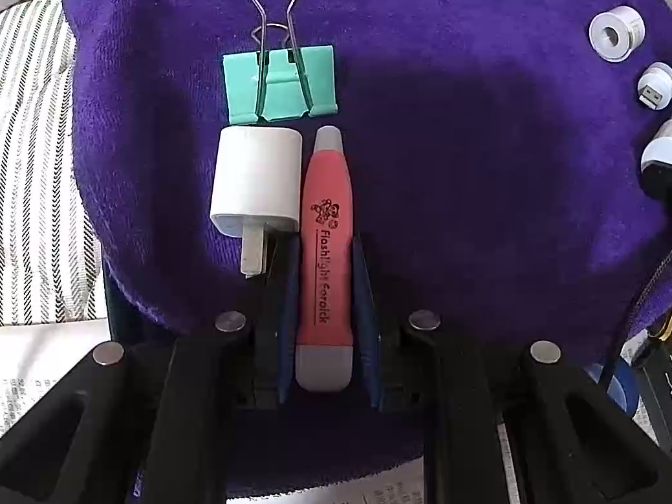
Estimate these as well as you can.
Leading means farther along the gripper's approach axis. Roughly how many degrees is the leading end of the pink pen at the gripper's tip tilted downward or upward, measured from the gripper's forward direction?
up by 45 deg

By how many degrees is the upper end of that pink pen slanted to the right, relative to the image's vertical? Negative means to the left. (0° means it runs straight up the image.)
0

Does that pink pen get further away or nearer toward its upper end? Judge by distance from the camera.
further away

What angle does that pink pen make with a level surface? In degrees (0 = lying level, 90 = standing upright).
1 deg

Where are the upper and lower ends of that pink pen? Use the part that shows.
(325,126) and (326,391)

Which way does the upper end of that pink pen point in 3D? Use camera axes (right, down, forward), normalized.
(-0.01, -0.97, 0.24)

